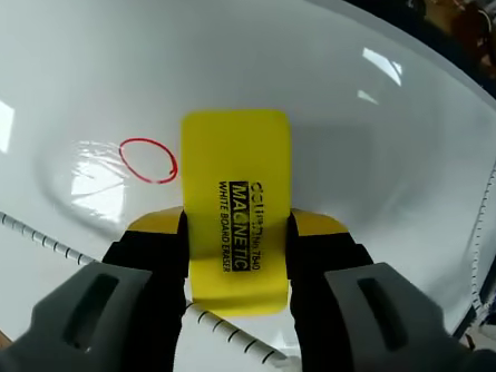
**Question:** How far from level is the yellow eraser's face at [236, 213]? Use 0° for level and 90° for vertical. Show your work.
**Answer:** Normal (right, down, forward): [0.05, 0.16, -0.99]
Up: [0.09, 0.16, -0.98]
Result: 2°.

